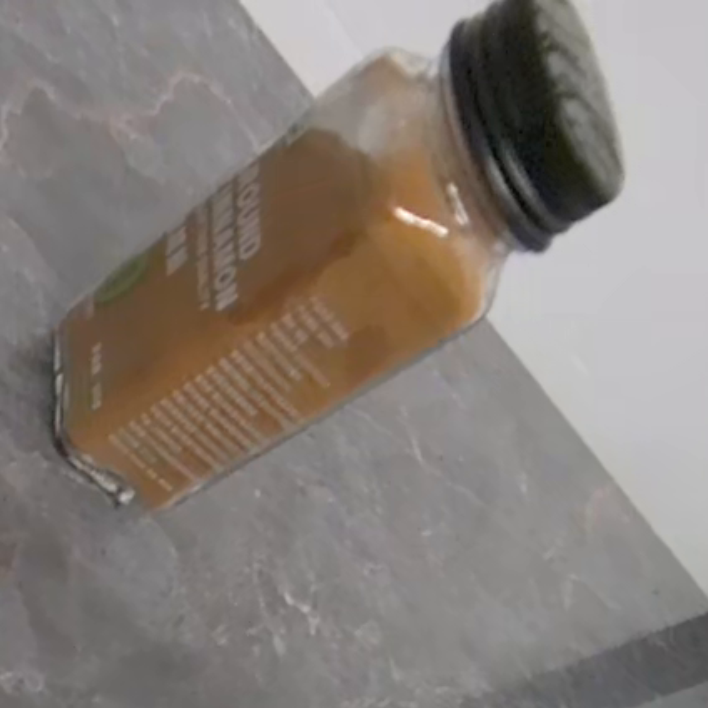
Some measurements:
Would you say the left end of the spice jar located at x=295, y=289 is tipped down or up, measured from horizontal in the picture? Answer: down
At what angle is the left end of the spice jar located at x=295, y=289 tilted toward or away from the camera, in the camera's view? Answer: 16 degrees away
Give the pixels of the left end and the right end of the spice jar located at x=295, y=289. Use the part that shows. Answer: x=62, y=459 and x=600, y=65
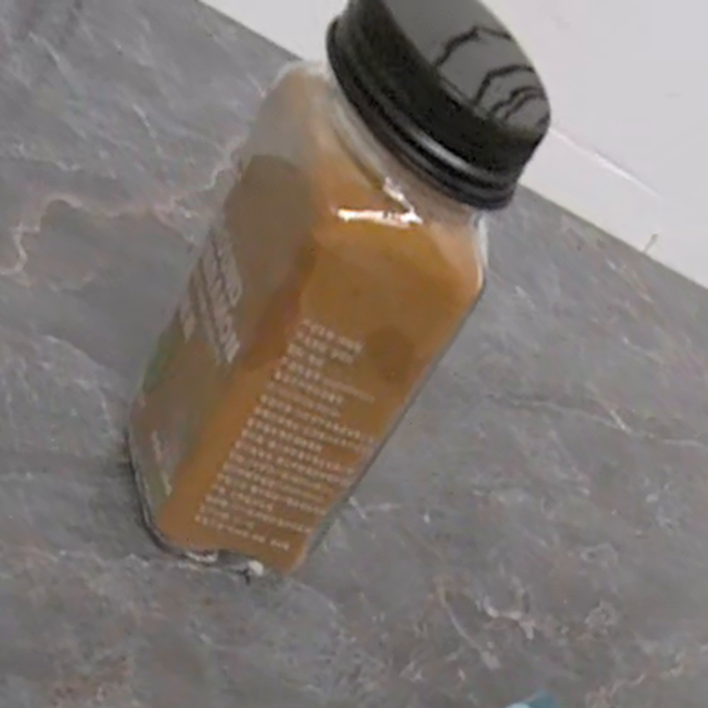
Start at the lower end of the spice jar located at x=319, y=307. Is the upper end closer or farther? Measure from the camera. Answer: closer
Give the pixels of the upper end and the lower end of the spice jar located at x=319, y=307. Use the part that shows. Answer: x=487, y=9 and x=179, y=554
